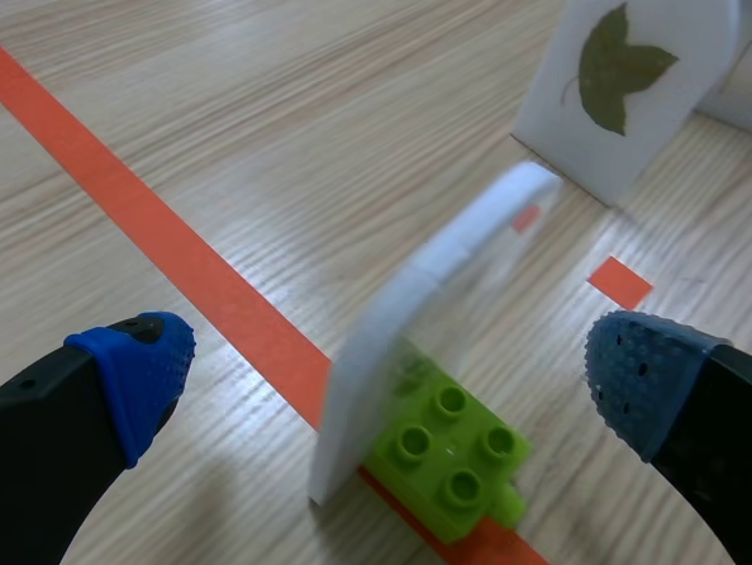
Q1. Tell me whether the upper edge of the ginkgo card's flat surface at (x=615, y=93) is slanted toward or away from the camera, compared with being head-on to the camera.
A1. toward the camera

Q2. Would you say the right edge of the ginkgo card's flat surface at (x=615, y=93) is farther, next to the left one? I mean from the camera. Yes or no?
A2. no

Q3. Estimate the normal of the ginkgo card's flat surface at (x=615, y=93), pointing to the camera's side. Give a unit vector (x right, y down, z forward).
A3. x=-0.74, y=0.46, z=-0.50

